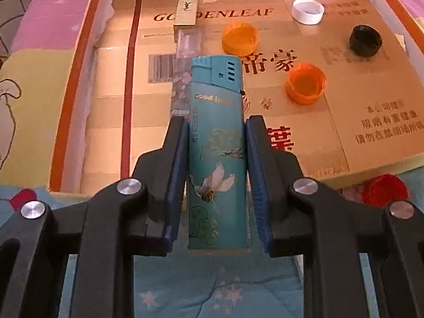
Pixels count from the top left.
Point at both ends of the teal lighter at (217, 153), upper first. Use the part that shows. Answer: (215, 55) and (220, 250)
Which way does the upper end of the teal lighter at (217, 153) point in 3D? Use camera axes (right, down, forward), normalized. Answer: x=-0.02, y=-0.97, z=0.23
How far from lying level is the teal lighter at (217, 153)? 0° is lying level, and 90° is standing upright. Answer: 13 deg
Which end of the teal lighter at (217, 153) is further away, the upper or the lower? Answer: the upper end
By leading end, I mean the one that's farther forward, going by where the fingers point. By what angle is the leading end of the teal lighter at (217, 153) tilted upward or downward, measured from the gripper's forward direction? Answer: upward by 41 deg
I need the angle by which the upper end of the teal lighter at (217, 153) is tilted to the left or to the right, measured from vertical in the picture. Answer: to the left by 1 deg
